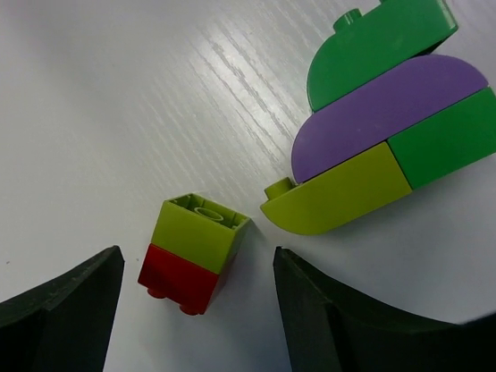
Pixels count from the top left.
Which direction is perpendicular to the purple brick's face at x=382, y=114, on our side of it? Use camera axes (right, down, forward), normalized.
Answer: x=-0.20, y=0.05, z=-0.98
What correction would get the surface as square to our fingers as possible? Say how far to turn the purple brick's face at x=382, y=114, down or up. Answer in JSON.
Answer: {"turn": "down", "degrees": 42}
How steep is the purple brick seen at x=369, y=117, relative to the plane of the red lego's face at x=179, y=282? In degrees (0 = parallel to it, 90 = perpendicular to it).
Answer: 2°.
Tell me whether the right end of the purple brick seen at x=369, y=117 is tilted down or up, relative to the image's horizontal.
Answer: Up.
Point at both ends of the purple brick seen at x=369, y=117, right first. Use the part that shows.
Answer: x=475, y=58 and x=286, y=163
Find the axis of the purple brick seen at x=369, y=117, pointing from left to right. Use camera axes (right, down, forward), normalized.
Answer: x=0.86, y=-0.47, z=-0.20
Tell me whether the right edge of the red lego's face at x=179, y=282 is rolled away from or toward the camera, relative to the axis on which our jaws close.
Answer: Toward.
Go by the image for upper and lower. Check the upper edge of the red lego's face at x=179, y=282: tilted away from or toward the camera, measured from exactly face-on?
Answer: Toward.
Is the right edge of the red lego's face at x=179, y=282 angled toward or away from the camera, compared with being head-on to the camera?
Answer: Toward.
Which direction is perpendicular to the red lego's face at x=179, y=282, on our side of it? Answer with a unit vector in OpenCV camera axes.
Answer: x=-0.20, y=0.11, z=-0.97
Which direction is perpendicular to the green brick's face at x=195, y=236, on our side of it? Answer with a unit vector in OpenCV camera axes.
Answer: x=-0.20, y=0.05, z=-0.98
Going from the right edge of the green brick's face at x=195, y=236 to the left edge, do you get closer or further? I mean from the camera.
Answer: Further.
